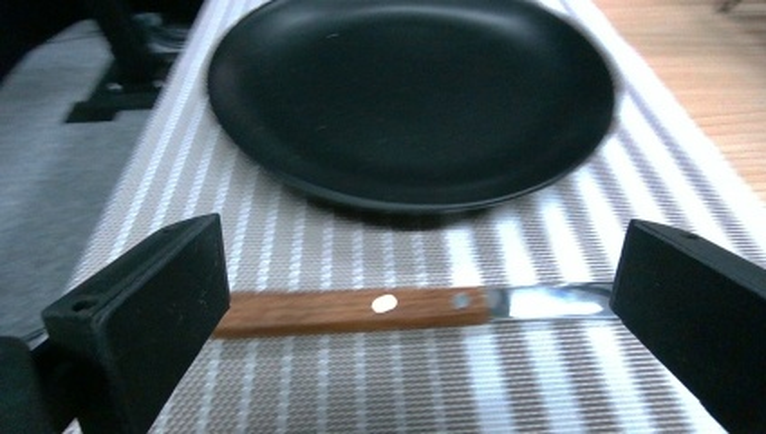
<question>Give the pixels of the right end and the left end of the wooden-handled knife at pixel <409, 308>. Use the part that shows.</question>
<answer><613, 297> and <214, 318></answer>
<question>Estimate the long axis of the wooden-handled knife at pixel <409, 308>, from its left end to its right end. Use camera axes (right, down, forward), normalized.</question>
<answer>(0.99, -0.02, 0.14)</answer>
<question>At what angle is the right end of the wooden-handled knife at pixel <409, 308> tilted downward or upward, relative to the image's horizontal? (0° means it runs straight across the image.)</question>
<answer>3° upward.</answer>
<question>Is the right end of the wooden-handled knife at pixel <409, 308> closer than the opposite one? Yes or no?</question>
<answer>No.</answer>
